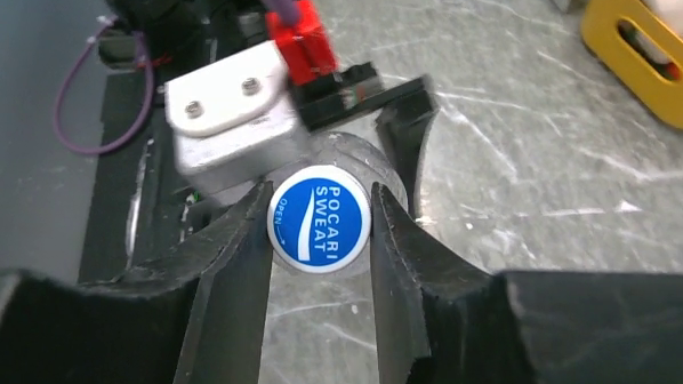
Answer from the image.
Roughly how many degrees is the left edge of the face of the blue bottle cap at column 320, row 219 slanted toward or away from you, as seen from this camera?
4° away
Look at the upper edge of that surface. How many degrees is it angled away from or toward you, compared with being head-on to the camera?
6° toward
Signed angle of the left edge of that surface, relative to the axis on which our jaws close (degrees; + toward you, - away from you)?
-1
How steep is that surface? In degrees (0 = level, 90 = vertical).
18°
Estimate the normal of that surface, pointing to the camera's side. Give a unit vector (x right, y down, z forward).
x=-0.03, y=0.04, z=-1.00
